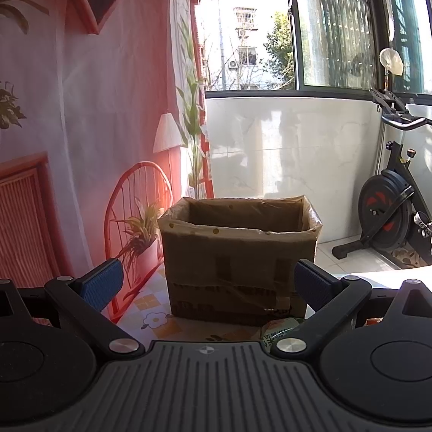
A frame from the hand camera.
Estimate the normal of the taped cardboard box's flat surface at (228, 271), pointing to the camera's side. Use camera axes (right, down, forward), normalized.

(-0.21, 0.37, -0.90)

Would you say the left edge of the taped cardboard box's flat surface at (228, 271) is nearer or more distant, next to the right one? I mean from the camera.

More distant

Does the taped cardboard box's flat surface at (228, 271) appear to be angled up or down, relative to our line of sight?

Down

